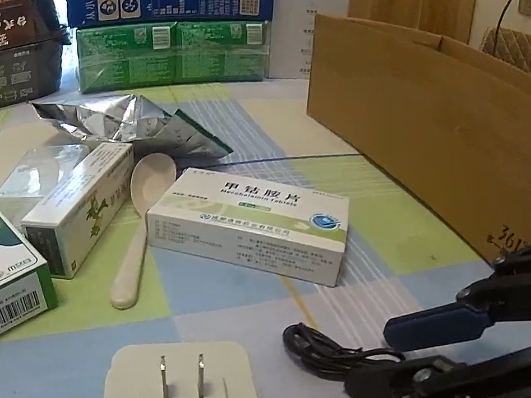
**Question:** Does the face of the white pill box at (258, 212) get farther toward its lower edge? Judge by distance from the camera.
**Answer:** No

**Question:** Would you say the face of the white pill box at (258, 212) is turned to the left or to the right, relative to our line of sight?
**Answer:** Right

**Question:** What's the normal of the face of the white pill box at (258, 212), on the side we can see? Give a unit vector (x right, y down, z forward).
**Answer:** (0.09, -0.87, -0.48)

